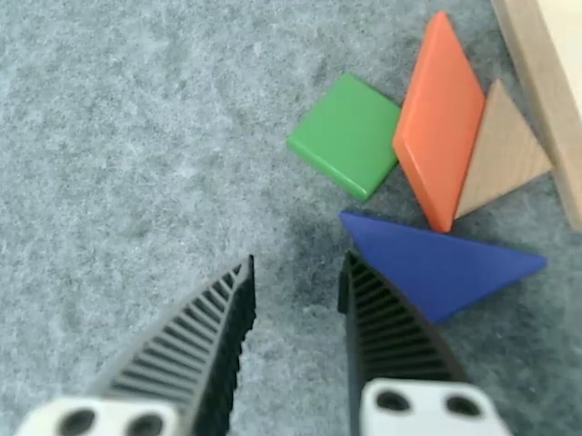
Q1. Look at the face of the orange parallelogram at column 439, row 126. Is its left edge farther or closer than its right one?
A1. Closer.

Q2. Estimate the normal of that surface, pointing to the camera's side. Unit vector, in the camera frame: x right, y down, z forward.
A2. [0.41, -0.02, -0.91]

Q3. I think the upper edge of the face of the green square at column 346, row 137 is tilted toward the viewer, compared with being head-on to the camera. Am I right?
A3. No.

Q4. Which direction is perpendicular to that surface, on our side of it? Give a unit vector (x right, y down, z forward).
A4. [-0.15, -0.18, -0.97]

